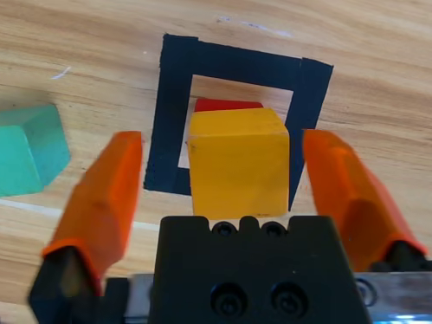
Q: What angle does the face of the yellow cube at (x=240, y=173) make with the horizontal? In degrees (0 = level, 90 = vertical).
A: 1 degree
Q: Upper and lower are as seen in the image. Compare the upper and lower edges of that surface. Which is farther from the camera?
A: Lower
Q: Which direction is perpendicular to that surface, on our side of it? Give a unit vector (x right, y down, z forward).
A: (0.00, 0.41, -0.91)
